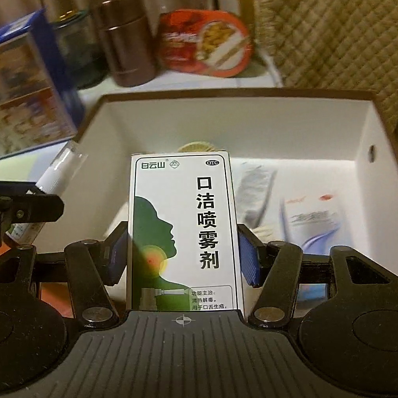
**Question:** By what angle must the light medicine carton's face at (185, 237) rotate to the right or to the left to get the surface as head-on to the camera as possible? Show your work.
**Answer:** Normal (right, down, forward): x=0.00, y=-0.39, z=-0.92
Result: Turn it right by 2 deg

